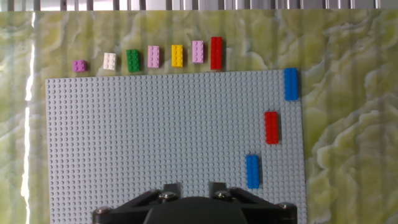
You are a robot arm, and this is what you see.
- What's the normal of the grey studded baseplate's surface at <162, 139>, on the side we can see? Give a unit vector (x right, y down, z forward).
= (0.01, -0.02, -1.00)
